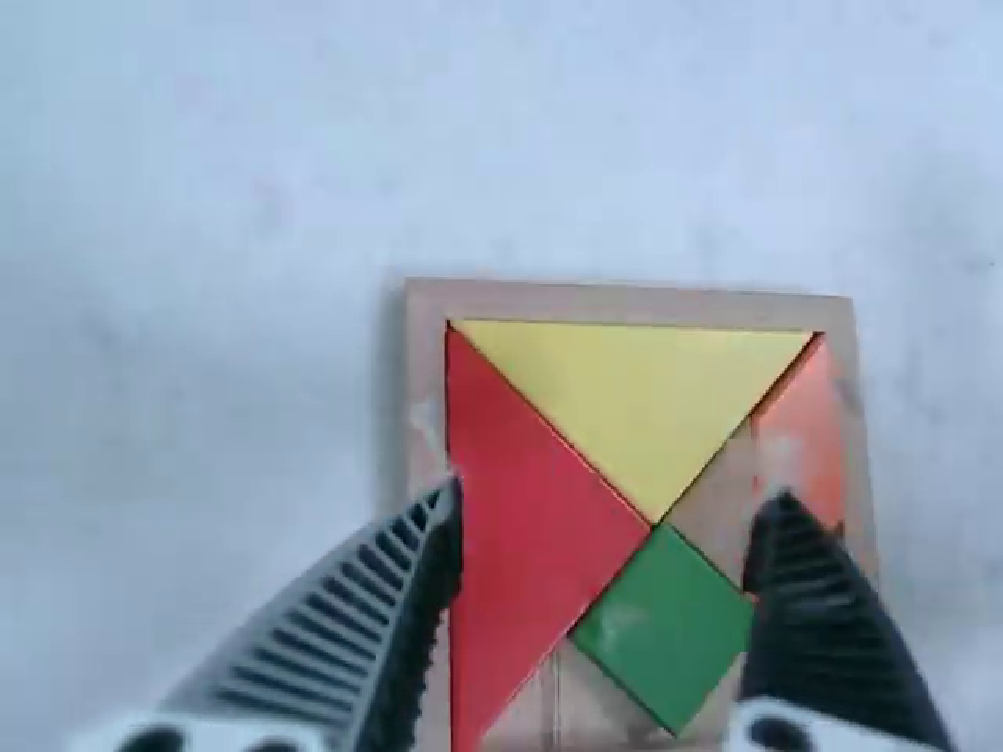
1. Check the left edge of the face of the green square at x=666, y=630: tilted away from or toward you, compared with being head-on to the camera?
toward
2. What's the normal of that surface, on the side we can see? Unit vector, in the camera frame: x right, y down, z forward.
[0.20, -0.11, -0.97]
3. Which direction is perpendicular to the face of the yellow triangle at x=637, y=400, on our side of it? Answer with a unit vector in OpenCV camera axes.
[0.20, -0.16, -0.97]
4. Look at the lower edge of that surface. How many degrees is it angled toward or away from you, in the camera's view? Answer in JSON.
{"direction": "toward", "degrees": 8}
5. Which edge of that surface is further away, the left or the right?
right
